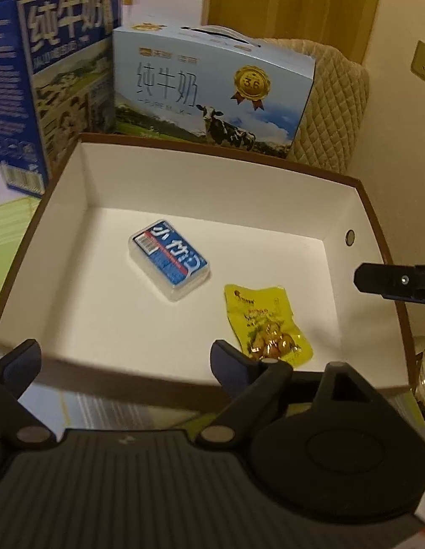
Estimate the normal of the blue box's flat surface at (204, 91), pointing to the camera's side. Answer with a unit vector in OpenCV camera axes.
x=-0.35, y=0.72, z=-0.60
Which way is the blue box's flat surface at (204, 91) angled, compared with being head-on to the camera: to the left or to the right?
Left
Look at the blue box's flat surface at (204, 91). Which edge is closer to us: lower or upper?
Upper
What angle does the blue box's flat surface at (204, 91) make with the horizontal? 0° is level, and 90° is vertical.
88 deg
